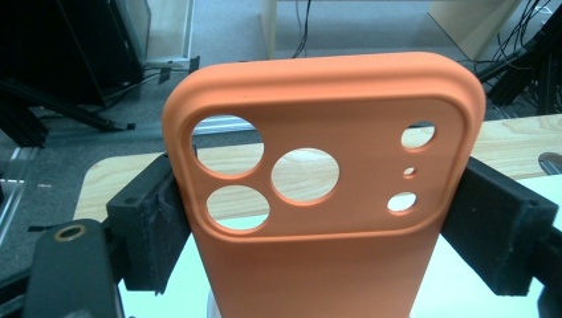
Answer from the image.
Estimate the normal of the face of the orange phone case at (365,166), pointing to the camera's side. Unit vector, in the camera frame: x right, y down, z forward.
x=0.01, y=0.49, z=-0.87
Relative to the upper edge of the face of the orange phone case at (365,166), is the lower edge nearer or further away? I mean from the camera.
Further away.
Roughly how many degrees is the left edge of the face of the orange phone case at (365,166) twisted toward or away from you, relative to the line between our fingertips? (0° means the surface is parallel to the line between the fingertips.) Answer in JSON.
{"direction": "none", "degrees": 0}
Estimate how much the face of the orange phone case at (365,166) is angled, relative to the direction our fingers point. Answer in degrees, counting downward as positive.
12
